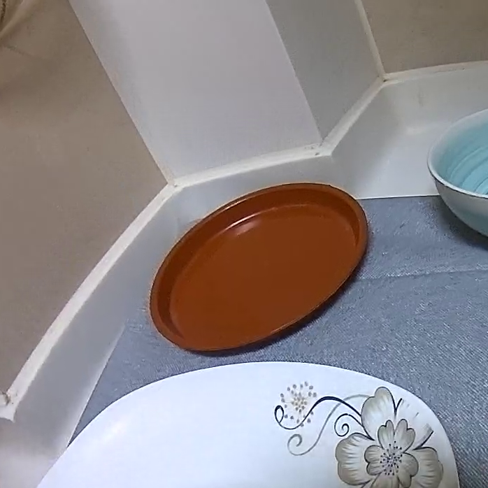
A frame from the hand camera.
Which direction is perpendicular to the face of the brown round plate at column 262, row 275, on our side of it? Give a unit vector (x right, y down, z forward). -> x=-0.39, y=-0.75, z=-0.54
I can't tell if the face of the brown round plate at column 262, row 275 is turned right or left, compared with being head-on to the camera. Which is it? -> left
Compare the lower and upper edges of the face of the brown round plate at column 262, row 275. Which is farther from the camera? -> upper
